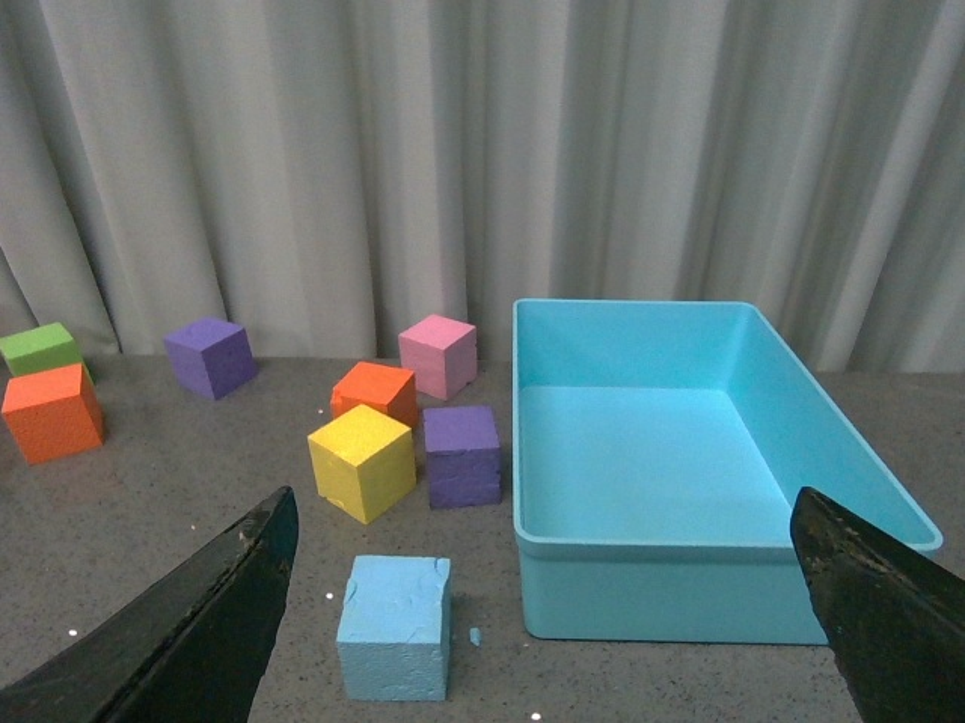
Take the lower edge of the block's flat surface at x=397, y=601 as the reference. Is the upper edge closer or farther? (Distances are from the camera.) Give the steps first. Normal (right, down, forward): (0.00, -0.85, -0.53)
Result: farther
